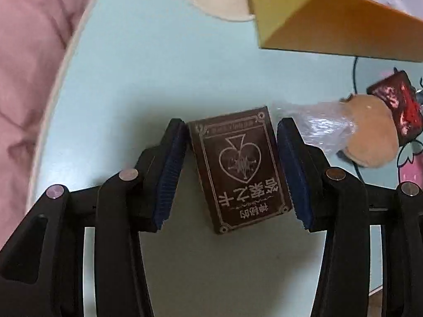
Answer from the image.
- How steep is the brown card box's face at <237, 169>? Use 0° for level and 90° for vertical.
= 7°.
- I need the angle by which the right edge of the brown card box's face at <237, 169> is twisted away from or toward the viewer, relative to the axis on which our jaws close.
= Away from the viewer by 15°.
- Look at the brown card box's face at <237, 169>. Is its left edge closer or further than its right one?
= Closer.
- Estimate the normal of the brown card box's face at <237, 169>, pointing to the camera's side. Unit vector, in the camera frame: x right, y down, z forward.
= [0.20, -0.01, -0.98]
